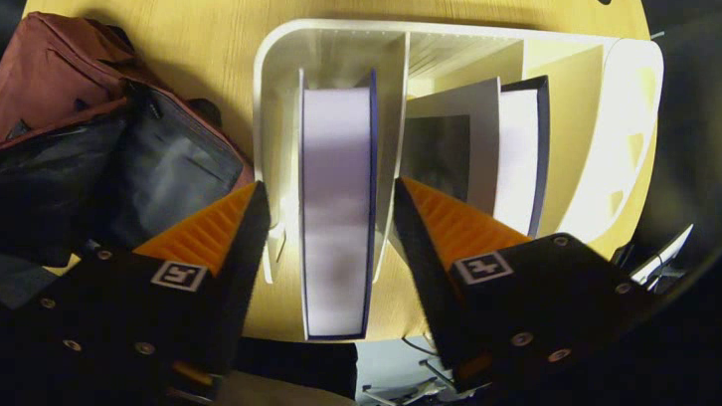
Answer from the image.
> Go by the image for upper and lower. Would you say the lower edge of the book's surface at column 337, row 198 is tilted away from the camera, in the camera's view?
Yes.
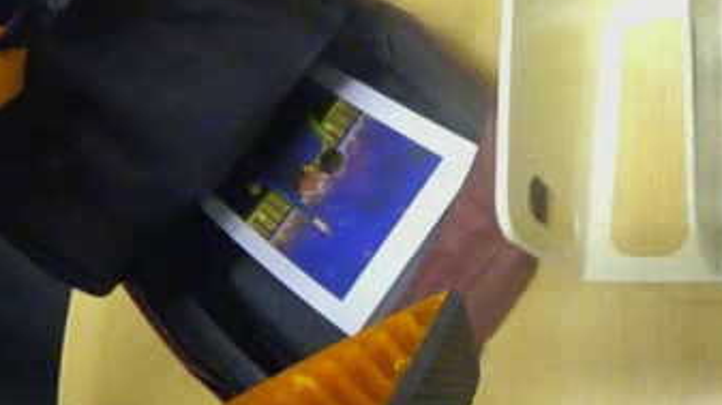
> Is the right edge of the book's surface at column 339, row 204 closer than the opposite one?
Yes.
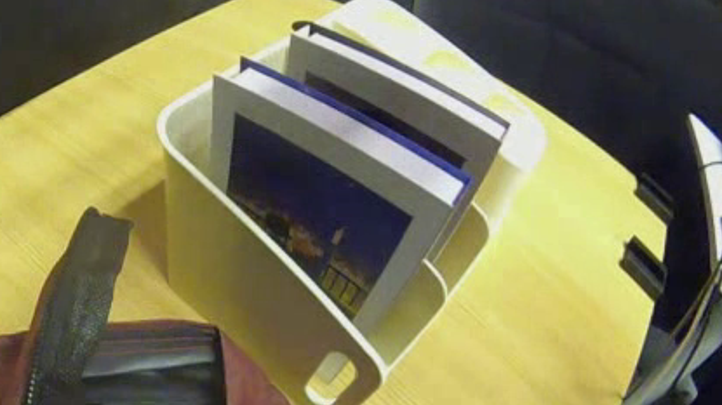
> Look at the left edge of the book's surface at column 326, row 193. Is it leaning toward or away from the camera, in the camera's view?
Away.
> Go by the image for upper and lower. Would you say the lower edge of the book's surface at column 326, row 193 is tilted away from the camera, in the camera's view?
Yes.
